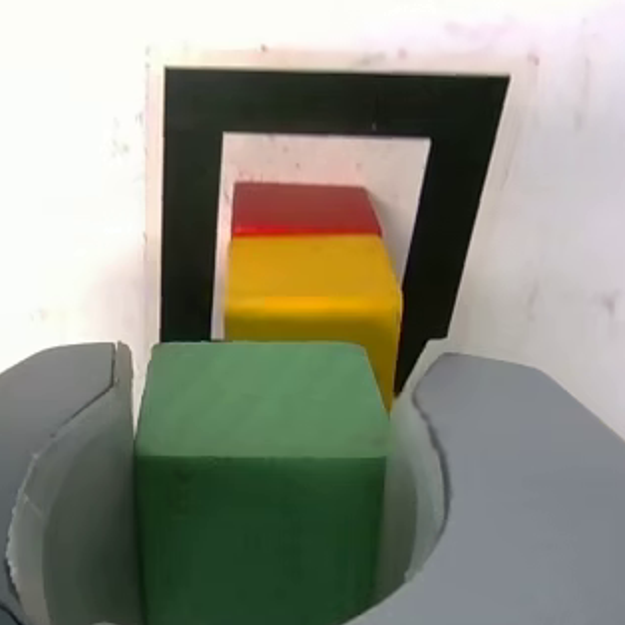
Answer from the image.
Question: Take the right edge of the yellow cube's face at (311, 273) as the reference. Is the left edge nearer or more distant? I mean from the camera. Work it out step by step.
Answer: Normal (right, down, forward): (0.09, -0.89, -0.45)
Result: Nearer.

